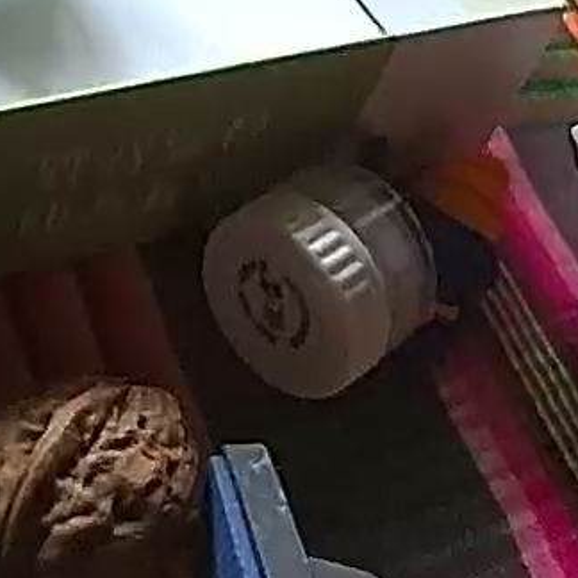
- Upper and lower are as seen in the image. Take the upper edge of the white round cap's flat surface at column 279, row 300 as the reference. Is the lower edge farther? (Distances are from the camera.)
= yes
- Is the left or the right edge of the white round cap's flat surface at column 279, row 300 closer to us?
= right
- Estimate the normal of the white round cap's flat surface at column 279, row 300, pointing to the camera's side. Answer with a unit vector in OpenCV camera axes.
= [-0.62, 0.41, -0.67]
